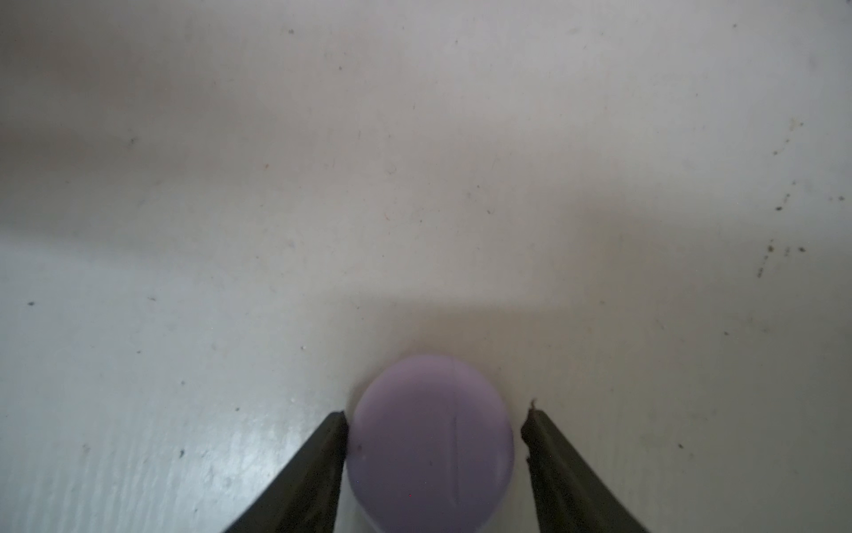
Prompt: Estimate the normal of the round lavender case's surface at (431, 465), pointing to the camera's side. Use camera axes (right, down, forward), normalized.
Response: [-0.01, -0.13, -0.99]

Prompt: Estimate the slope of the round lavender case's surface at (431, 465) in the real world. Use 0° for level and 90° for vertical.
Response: 2 degrees

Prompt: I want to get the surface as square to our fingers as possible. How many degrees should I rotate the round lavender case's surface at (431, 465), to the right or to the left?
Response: Turn it 1 degree left

